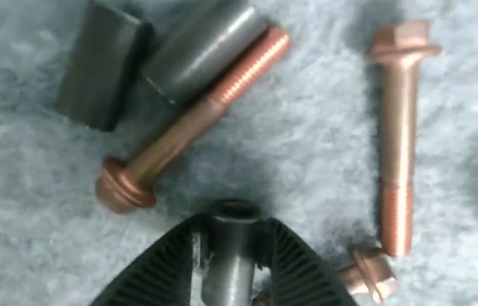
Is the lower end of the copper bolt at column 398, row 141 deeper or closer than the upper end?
deeper
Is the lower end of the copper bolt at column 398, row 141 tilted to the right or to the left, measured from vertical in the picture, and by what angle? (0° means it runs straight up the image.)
left by 1°
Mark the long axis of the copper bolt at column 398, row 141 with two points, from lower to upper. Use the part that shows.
column 395, row 256 and column 400, row 22
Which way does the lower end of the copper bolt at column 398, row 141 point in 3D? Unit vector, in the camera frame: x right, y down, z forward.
(0.13, 0.95, 0.30)
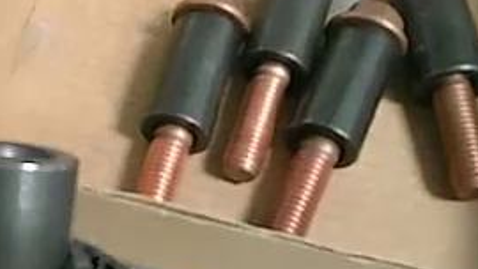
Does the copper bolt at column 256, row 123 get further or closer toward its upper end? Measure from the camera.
further
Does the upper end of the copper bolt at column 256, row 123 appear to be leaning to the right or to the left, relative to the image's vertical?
right
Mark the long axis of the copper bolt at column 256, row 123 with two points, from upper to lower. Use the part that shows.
column 277, row 63 and column 235, row 182
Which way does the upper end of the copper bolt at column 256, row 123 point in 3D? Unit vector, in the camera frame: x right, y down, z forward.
(0.30, -0.84, 0.45)
